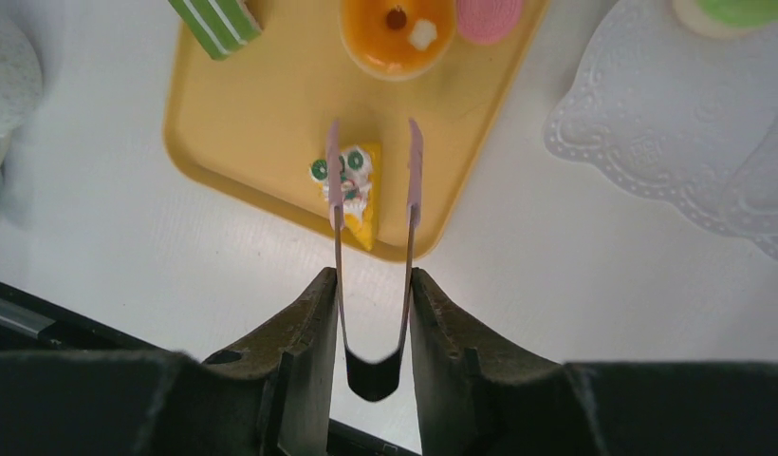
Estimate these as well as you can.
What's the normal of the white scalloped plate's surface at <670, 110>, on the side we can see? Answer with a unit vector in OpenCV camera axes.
[-0.11, 0.34, -0.93]

